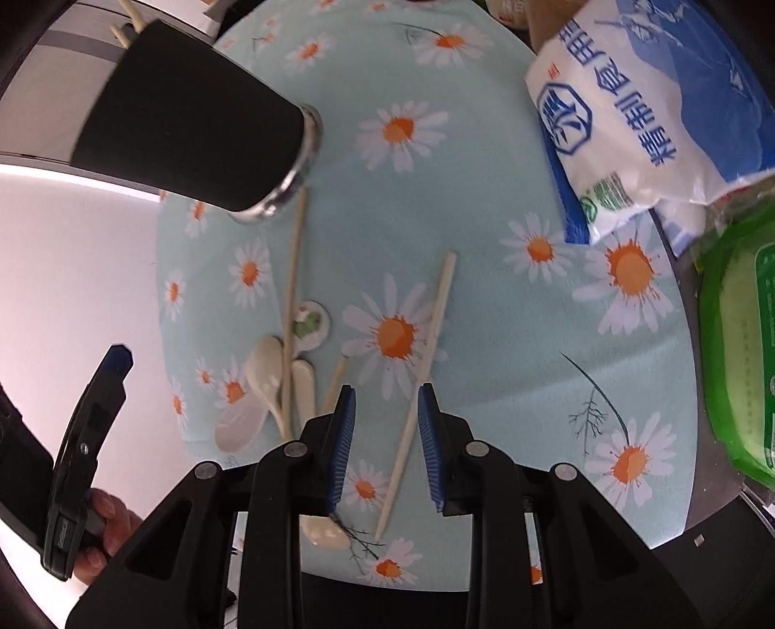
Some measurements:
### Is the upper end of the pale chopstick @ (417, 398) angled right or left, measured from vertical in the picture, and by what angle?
right by 15°

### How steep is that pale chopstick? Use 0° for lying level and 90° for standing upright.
0°

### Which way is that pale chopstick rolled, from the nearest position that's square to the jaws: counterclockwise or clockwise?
clockwise

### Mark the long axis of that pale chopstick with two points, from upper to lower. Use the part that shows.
(451, 251) and (376, 540)

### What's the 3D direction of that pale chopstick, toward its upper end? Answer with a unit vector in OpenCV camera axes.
(0.21, -0.98, -0.06)

